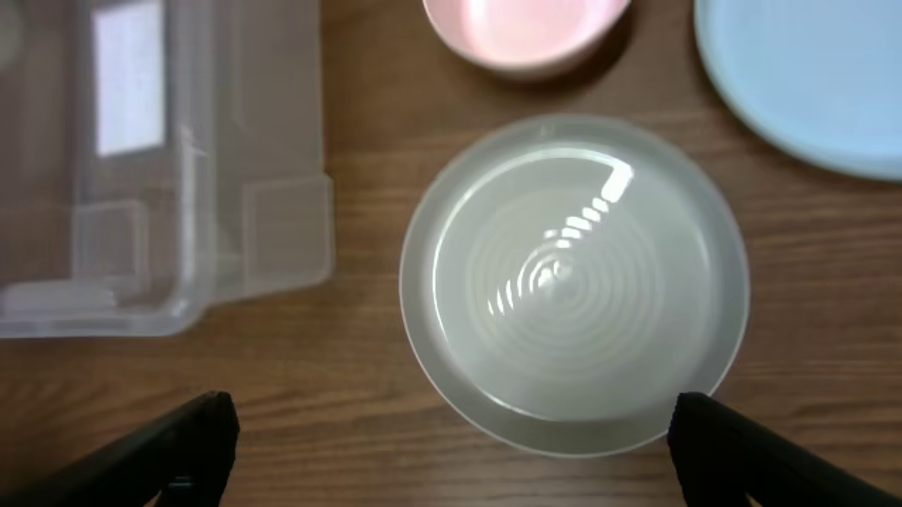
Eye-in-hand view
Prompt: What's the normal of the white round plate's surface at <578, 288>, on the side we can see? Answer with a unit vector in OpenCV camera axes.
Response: [-0.28, -0.03, -0.96]

